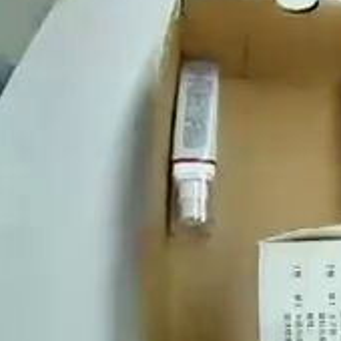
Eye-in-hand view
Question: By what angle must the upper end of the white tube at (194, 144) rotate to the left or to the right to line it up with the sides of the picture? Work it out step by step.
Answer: Ends: upper (201, 62); lower (190, 227)
Result: turn it 4 deg to the left

